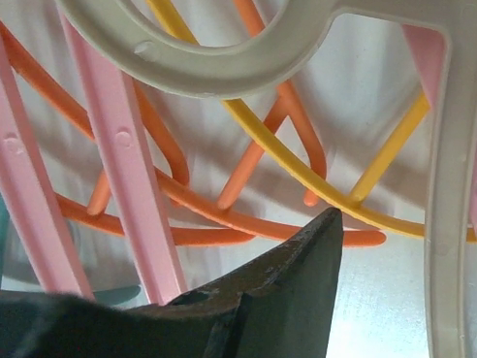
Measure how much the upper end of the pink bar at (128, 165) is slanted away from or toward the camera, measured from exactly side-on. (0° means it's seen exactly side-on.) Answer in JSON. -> {"direction": "toward", "degrees": 18}
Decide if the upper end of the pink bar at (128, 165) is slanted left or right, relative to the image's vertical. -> Left.
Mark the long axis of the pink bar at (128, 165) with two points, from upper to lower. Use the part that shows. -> (82, 16) and (170, 300)
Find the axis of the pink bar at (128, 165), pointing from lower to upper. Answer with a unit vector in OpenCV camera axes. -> x=-0.18, y=-0.92, z=-0.36
